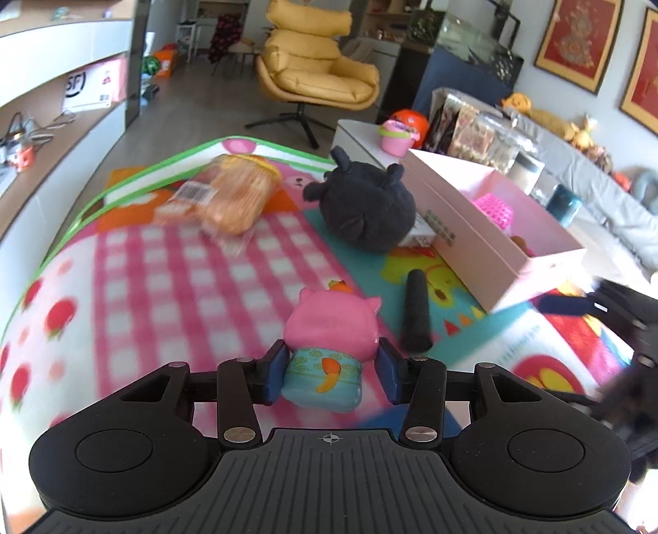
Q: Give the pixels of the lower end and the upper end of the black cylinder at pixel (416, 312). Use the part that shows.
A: (415, 354) and (416, 269)
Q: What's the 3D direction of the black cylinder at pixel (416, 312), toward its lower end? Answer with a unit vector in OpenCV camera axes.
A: x=-0.22, y=0.60, z=-0.77
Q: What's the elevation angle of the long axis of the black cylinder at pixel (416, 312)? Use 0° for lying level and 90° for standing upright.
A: 1 degree
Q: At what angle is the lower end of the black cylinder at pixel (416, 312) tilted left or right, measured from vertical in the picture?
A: 1 degree left
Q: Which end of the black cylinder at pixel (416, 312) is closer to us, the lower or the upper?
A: the lower end
